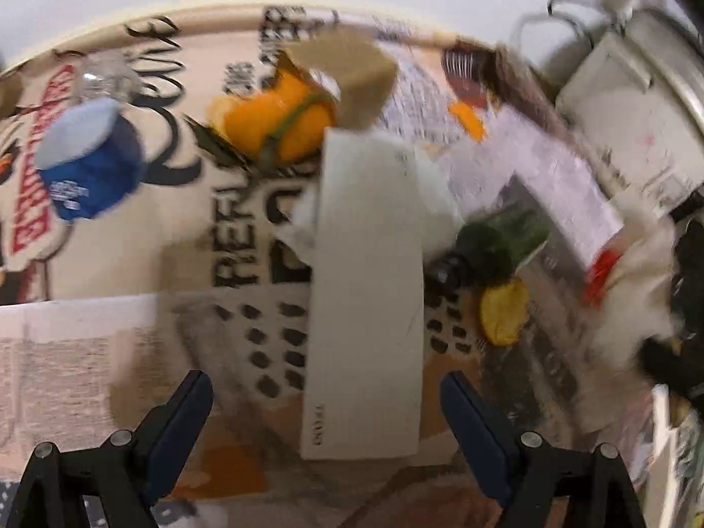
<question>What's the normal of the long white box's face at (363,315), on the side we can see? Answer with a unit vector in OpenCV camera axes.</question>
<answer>(0.24, -0.32, -0.92)</answer>
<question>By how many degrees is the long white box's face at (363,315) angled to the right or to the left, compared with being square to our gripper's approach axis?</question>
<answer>9° to the right</answer>
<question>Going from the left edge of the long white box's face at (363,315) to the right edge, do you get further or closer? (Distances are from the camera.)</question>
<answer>Further</answer>
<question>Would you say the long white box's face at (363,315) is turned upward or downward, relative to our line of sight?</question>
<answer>Upward</answer>
